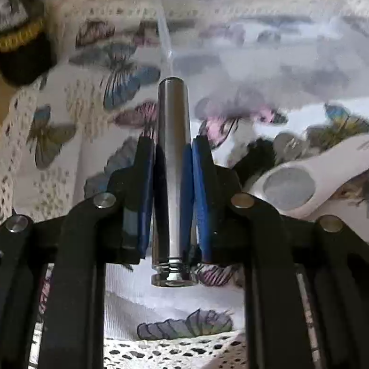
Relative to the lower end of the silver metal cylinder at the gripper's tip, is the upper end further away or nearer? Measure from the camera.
further away

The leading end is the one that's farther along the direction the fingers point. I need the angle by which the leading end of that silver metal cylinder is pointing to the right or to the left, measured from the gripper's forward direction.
right by 1°

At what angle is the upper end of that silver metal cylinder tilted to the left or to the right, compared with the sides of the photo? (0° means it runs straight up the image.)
right by 1°

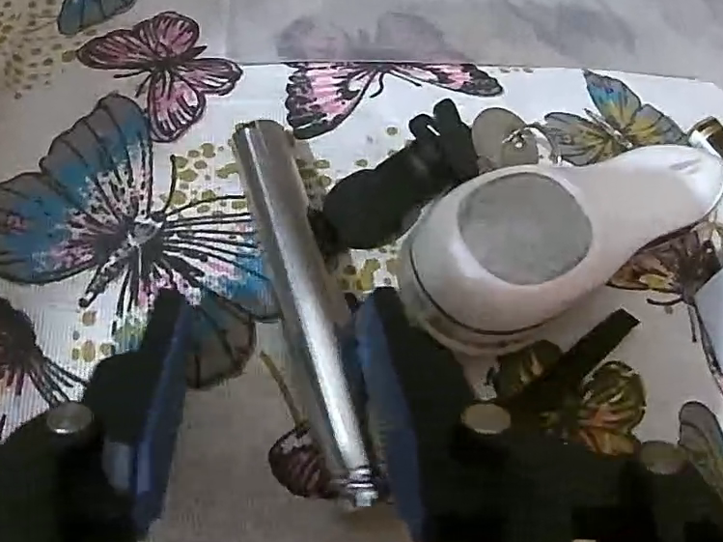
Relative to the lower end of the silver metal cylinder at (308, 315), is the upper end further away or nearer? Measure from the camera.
further away

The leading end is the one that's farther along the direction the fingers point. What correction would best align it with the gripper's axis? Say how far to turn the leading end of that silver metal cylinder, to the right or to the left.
turn it right by 14°

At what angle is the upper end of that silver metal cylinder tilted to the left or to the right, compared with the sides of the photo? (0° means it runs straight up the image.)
left by 15°

